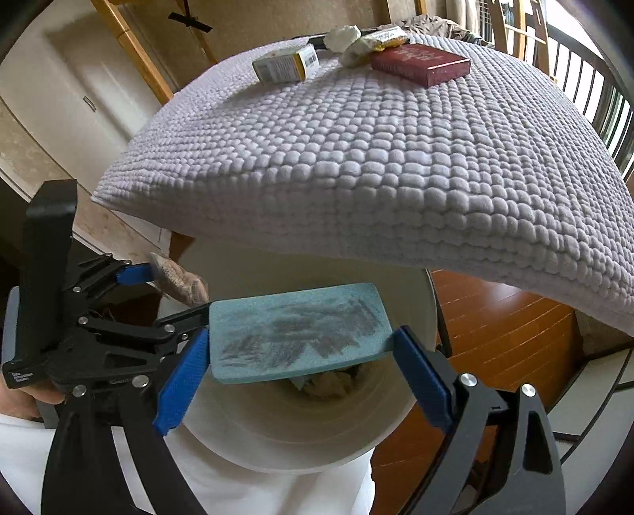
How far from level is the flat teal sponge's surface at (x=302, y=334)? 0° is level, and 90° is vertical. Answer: 19 degrees
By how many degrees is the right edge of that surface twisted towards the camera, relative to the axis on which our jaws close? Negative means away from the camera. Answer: -2
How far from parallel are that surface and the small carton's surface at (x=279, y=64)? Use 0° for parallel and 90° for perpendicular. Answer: 77 degrees
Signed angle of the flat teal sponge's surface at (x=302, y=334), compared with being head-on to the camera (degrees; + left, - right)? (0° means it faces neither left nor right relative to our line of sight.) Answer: -1
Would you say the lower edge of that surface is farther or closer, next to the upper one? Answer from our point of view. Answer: closer
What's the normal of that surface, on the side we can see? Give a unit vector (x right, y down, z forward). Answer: (0.07, -0.59, -0.80)
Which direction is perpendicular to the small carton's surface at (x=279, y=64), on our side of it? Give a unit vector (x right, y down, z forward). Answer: (-0.41, 0.83, -0.37)
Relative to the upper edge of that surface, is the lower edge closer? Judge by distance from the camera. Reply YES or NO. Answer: NO
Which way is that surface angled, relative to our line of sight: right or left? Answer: left
